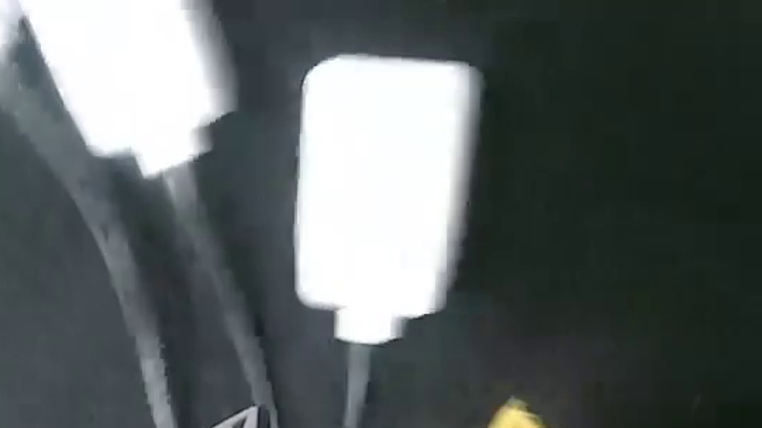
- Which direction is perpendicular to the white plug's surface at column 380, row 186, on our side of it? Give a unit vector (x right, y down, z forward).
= [-0.09, 0.08, -0.99]
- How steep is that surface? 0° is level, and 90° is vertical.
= 4°.
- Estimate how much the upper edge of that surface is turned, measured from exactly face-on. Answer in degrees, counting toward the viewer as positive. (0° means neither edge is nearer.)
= 2
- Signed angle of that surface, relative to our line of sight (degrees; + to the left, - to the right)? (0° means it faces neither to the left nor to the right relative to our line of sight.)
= 5
